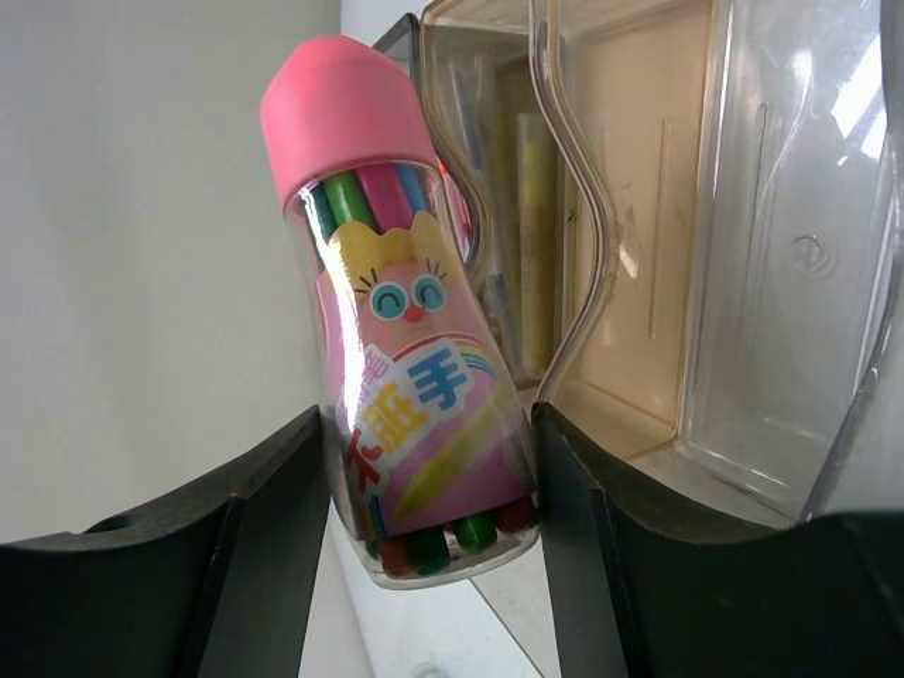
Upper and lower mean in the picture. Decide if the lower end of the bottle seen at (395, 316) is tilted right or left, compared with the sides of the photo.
right
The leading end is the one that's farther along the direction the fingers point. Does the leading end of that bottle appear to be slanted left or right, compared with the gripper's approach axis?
left
